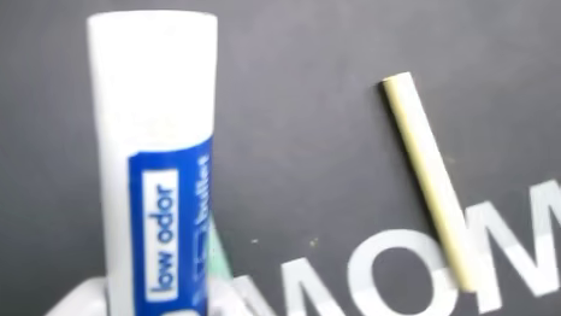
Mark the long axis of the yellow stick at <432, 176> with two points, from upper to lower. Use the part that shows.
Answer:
<394, 75> and <474, 291>
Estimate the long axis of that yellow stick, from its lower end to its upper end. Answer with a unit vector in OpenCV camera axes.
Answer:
[-0.33, -0.92, -0.23]
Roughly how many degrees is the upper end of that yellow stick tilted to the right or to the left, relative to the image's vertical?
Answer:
left by 20 degrees
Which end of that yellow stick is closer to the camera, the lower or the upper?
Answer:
upper
